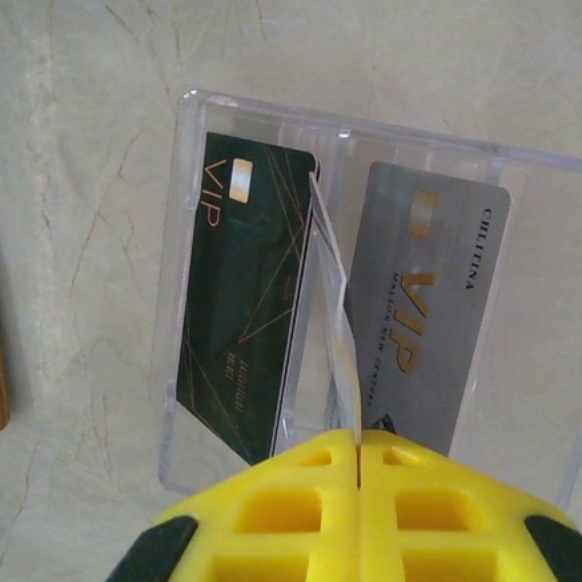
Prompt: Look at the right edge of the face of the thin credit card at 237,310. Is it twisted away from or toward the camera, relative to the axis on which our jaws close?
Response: Toward the camera.

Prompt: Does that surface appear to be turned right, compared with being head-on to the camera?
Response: Nope.

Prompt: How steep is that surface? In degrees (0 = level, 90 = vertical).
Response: 34 degrees.

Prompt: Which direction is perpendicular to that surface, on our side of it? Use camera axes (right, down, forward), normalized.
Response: (-0.61, 0.07, -0.79)

